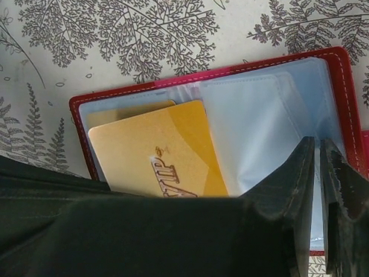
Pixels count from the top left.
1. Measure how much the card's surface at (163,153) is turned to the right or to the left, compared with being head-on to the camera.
To the left by 20 degrees
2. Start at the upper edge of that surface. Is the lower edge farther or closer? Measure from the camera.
Farther
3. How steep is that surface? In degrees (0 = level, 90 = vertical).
18 degrees
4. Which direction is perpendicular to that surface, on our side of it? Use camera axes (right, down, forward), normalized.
(-0.27, 0.24, -0.93)
